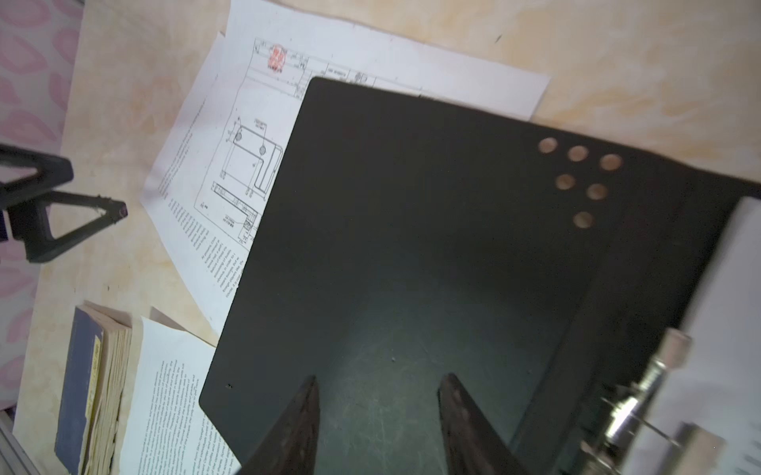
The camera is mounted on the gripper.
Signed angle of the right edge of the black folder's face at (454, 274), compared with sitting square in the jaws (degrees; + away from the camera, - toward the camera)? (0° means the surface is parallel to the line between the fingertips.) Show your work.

Normal (right, down, forward): (-0.41, -0.08, -0.91)
Line between the fingertips: (1.00, 0.00, 0.02)
Result: -25

